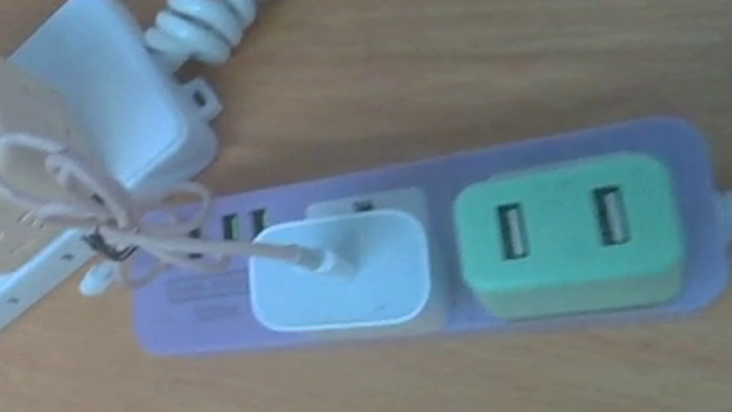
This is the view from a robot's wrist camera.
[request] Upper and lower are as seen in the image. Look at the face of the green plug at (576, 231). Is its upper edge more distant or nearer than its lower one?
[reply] more distant
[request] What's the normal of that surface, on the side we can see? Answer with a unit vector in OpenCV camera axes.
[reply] x=-0.26, y=-0.24, z=-0.94
